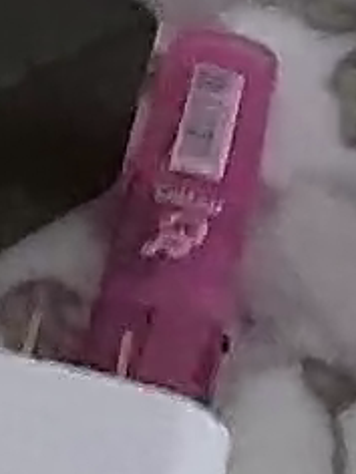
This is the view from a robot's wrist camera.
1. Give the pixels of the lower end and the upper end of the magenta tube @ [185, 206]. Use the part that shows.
[147, 385] and [218, 28]
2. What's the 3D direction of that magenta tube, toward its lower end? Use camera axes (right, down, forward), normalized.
[-0.17, 0.73, -0.67]
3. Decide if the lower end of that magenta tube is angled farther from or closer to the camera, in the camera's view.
closer
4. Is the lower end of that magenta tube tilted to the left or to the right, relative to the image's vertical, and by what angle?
11 deg left
